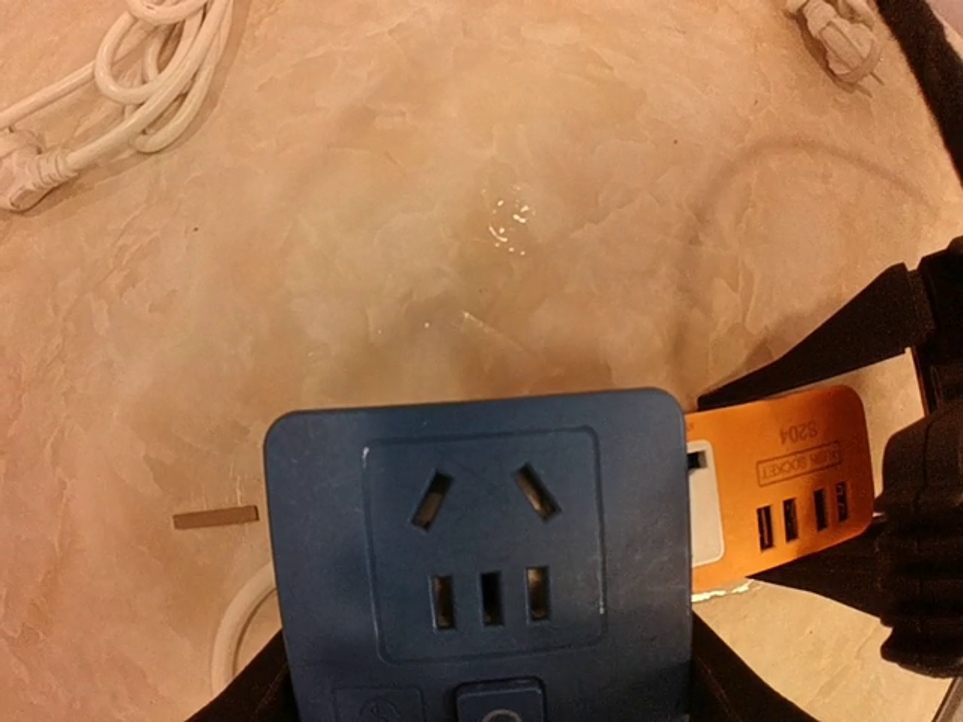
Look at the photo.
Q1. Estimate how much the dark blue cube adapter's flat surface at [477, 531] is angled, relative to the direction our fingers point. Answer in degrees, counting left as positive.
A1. -8

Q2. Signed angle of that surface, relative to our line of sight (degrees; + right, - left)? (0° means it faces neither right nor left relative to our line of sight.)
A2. 5

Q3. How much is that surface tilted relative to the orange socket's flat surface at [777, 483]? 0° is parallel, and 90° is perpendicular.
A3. 6°

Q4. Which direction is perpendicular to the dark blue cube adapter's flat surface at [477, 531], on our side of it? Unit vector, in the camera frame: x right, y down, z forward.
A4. x=0.10, y=-0.14, z=-0.98

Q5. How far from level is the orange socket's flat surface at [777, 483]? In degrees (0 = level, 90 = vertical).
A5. 5°

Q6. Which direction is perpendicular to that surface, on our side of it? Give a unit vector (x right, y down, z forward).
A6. x=0.00, y=-0.17, z=-0.99

